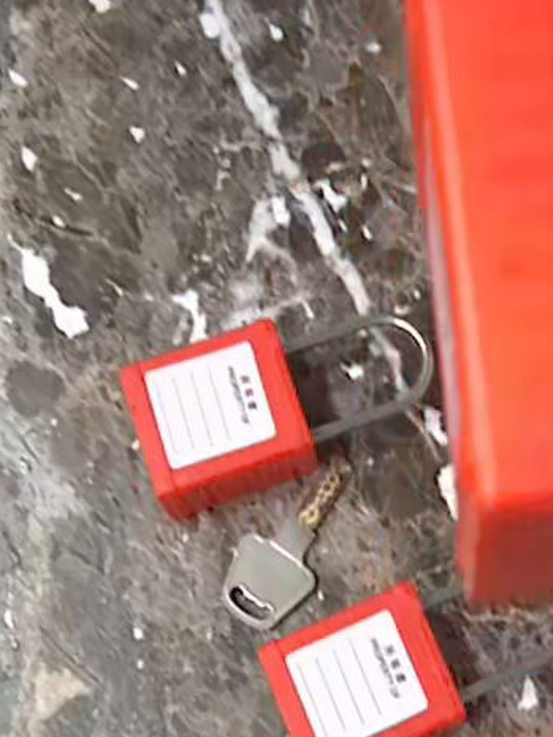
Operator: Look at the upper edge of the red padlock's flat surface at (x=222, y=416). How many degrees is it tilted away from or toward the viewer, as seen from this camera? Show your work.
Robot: Normal (right, down, forward): (-0.09, -0.40, -0.91)
Result: 21 deg away
